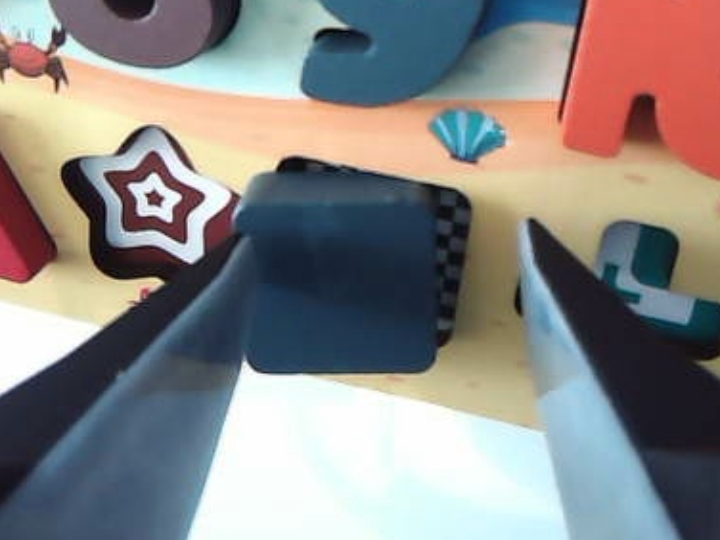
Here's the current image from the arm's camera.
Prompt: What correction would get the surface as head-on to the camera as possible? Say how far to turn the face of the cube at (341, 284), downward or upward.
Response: Turn it 30° up.

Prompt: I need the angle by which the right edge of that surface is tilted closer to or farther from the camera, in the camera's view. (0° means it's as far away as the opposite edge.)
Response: 9° closer.

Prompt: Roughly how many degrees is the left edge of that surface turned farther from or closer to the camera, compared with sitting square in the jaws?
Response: 3° farther.

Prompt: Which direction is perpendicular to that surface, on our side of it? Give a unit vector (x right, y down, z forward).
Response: x=-0.11, y=0.48, z=-0.87

